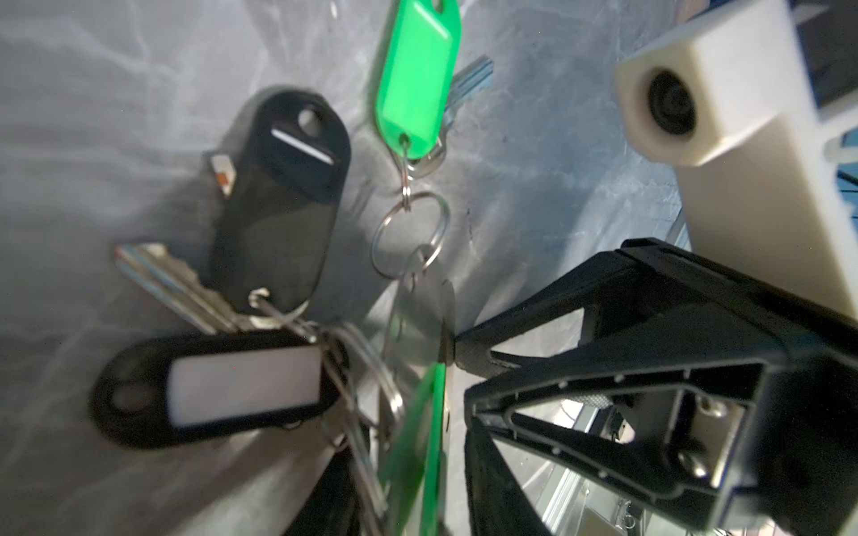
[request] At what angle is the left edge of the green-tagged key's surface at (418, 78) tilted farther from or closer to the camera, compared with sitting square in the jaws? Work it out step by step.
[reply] Normal (right, down, forward): [0.63, 0.17, -0.76]
Line between the fingertips: [1.00, 0.00, 0.05]
Result: 36 degrees closer
